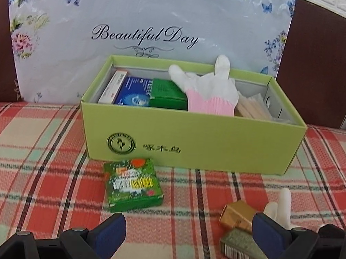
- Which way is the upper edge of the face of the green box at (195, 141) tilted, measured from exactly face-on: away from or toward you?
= toward me
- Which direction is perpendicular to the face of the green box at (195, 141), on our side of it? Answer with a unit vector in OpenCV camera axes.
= x=-0.01, y=0.61, z=-0.79
